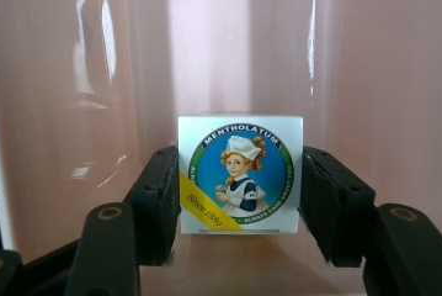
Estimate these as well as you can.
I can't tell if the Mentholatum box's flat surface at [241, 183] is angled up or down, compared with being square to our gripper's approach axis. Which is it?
up
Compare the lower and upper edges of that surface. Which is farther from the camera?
lower
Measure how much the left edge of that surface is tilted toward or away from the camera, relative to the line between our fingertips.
away by 1°
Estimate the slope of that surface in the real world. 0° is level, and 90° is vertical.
5°
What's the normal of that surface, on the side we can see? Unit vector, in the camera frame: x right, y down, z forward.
x=0.02, y=0.11, z=-0.99
